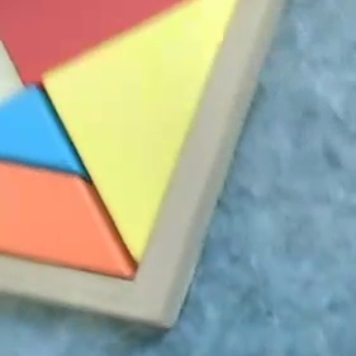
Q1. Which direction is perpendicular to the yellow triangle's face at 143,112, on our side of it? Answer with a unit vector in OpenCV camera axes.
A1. [-0.37, -0.44, -0.82]

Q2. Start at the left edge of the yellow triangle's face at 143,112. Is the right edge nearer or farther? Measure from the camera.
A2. nearer

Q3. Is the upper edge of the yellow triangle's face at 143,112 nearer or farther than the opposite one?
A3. farther

